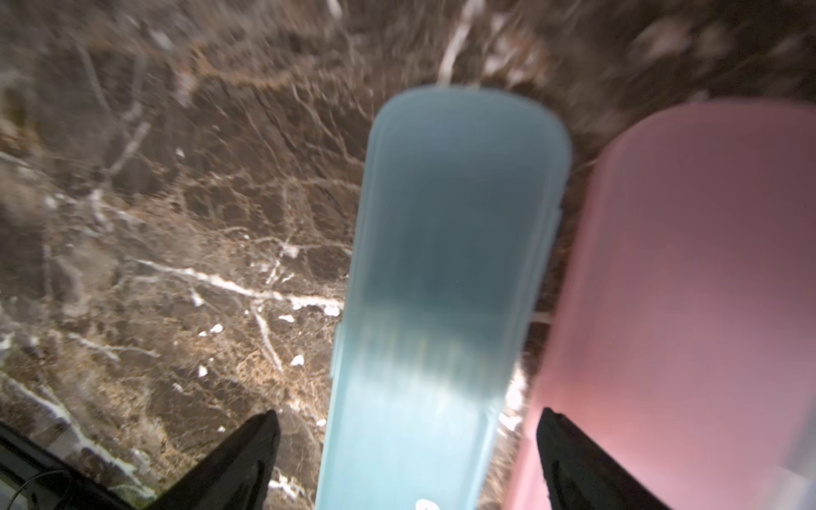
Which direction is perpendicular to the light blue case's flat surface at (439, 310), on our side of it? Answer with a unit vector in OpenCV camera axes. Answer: [-0.23, 0.13, -0.96]
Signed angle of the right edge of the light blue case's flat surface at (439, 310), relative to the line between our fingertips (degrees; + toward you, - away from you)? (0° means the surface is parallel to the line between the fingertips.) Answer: 14
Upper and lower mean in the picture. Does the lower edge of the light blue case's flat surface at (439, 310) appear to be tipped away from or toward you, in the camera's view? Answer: Away
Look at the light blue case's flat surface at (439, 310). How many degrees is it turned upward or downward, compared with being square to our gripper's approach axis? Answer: Up by 17°
